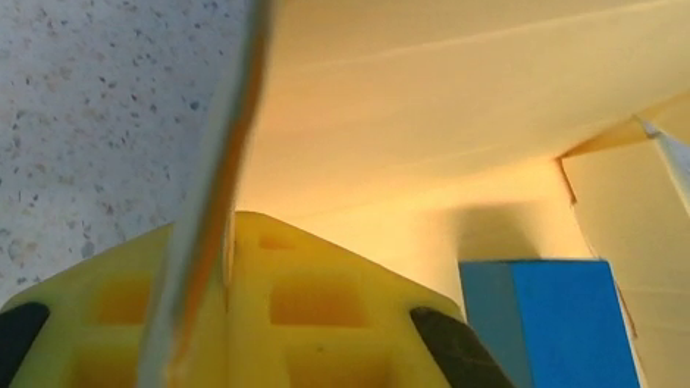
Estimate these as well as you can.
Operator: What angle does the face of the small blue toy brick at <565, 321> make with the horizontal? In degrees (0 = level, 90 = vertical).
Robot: 7 degrees.
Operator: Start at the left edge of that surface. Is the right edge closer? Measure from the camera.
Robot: No.
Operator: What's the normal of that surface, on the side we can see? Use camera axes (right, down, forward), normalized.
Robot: (0.20, -0.19, -0.96)
